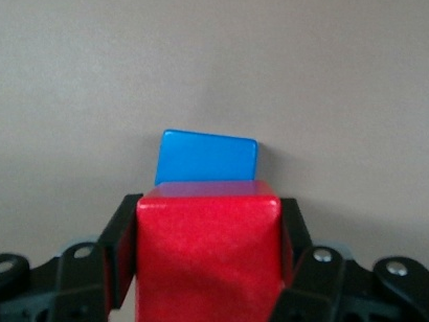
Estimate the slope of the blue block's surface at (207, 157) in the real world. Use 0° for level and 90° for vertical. 7 degrees
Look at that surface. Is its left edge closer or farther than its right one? farther
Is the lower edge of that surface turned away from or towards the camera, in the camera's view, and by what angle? towards by 6 degrees
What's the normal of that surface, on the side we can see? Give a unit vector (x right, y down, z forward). (-0.15, -0.09, -0.98)
